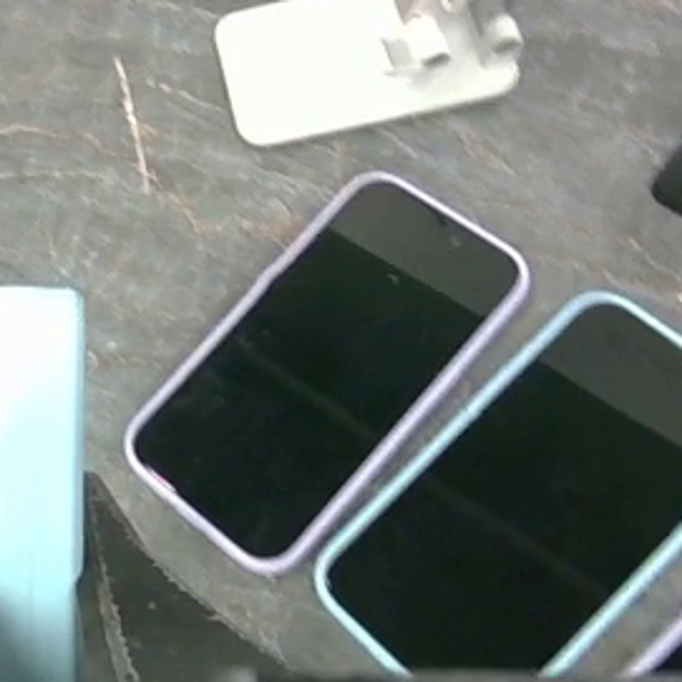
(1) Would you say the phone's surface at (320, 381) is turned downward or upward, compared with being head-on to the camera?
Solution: Up.
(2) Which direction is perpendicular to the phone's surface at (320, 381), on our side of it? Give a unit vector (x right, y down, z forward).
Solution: (0.05, -0.36, -0.93)
